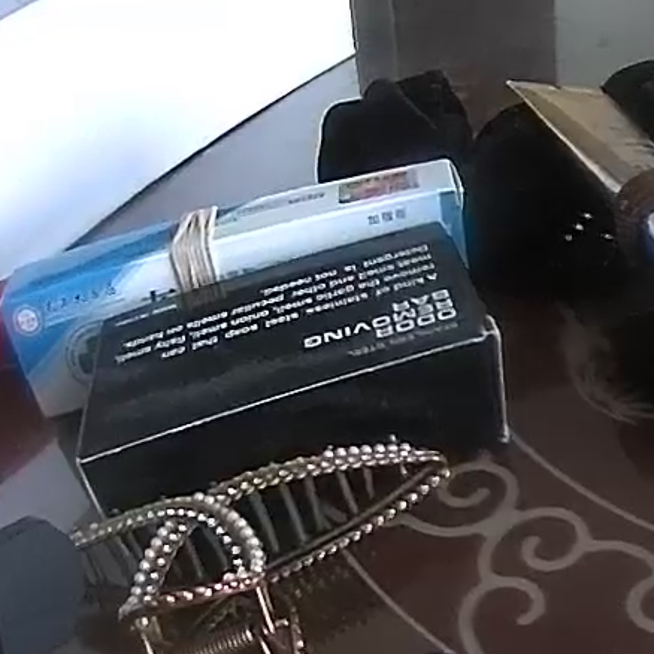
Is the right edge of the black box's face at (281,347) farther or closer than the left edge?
closer
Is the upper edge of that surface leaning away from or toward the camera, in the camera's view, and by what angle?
away by 56 deg
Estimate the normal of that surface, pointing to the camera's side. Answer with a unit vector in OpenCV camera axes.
[-0.23, -0.81, -0.54]
